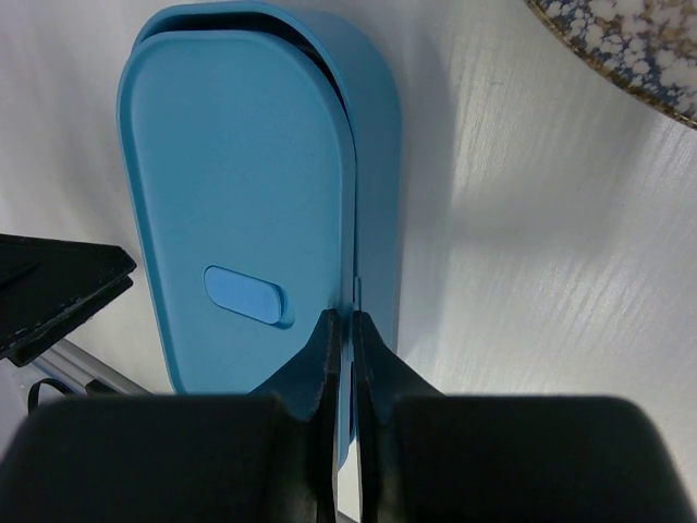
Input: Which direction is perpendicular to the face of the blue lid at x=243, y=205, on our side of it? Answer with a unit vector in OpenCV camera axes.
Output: [-0.49, 0.37, -0.79]
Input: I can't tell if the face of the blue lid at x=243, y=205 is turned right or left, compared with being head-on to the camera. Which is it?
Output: Left
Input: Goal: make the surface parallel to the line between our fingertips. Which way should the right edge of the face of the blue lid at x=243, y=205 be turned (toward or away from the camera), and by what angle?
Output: Turn it 29° away from the camera
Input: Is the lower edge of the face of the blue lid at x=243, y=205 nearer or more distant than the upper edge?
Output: More distant
